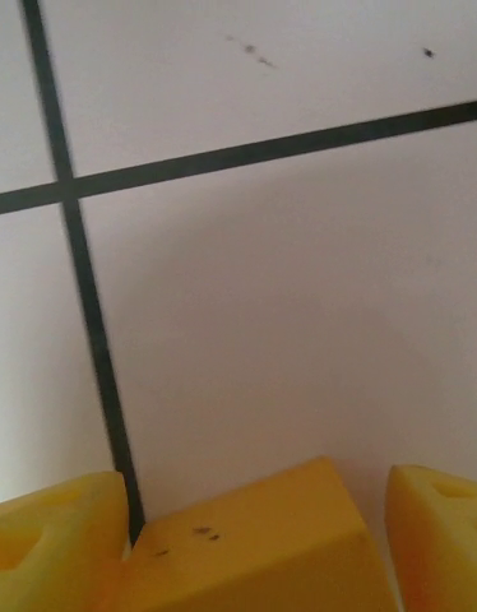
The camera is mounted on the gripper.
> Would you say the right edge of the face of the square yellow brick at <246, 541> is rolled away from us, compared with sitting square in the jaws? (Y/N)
N
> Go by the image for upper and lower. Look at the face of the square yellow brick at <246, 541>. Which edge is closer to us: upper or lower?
the lower edge
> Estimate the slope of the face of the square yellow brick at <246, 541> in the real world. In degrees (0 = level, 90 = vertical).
90°
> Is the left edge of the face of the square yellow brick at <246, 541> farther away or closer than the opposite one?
farther away
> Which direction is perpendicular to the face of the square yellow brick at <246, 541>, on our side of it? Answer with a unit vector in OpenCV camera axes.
(-0.35, -0.94, -0.02)
